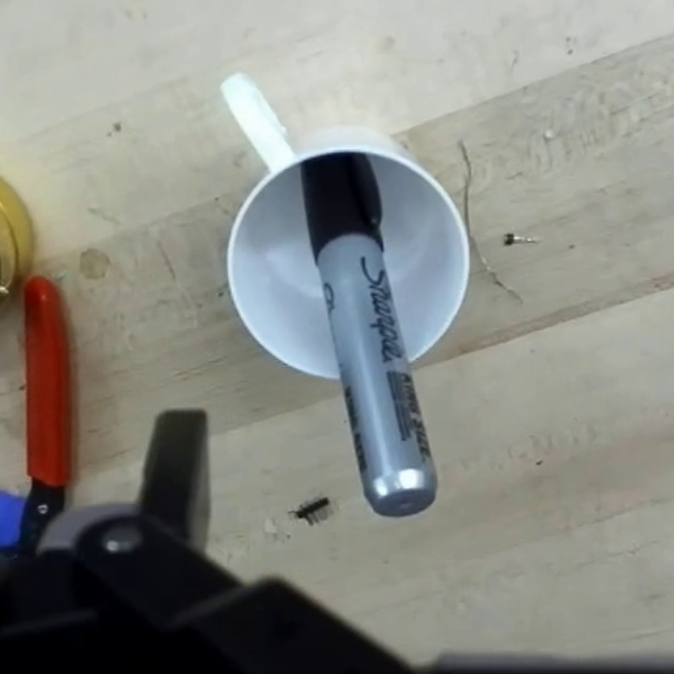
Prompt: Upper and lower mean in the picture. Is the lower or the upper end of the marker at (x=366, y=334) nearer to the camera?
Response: lower

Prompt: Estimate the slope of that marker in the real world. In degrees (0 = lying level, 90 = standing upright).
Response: 53 degrees

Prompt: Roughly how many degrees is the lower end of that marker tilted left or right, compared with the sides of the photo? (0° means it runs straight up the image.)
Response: right by 12 degrees

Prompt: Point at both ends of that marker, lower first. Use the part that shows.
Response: (x=405, y=515) and (x=327, y=154)

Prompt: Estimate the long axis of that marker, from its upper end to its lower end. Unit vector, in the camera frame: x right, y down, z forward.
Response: (0.16, 0.82, -0.56)

